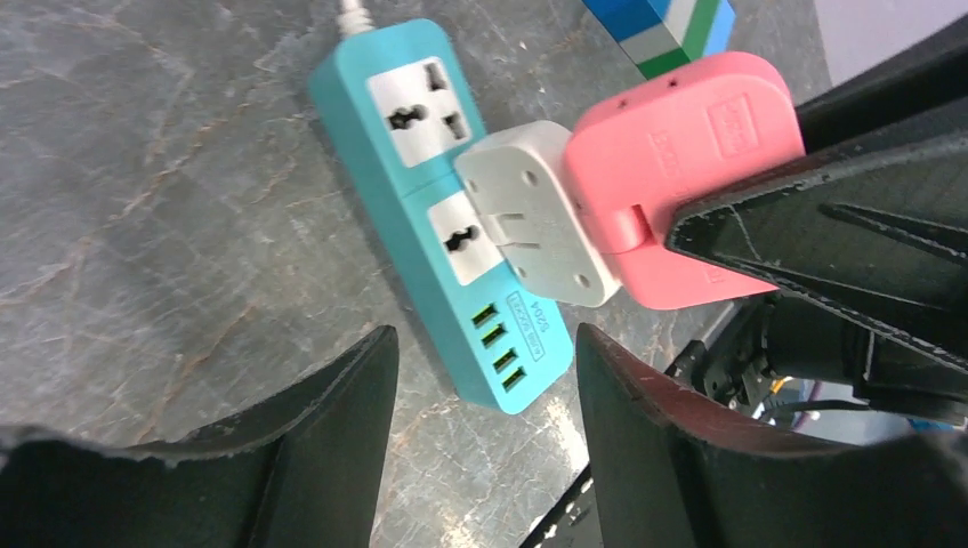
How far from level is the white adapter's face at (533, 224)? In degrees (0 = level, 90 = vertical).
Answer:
84 degrees
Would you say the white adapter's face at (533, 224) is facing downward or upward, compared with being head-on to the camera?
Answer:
downward
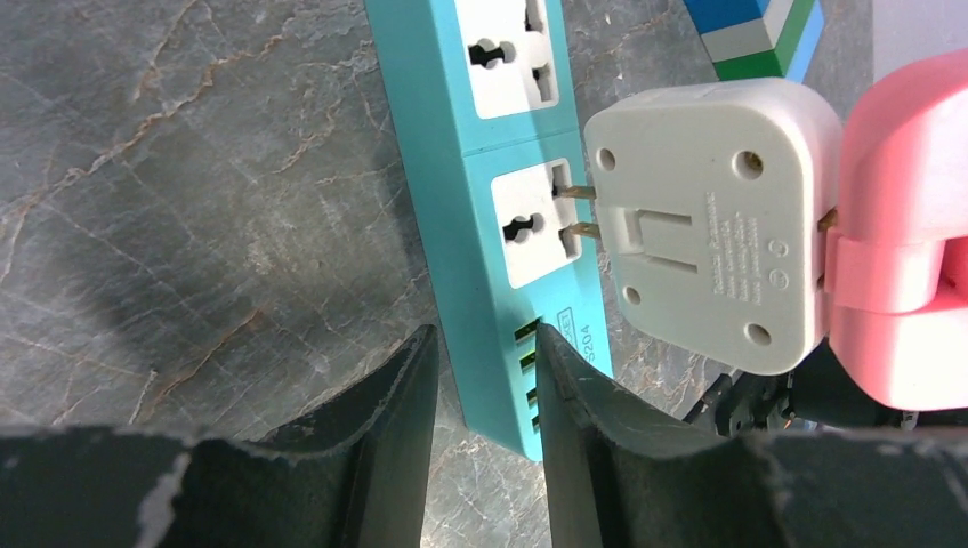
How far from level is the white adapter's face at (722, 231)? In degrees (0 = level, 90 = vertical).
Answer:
86 degrees
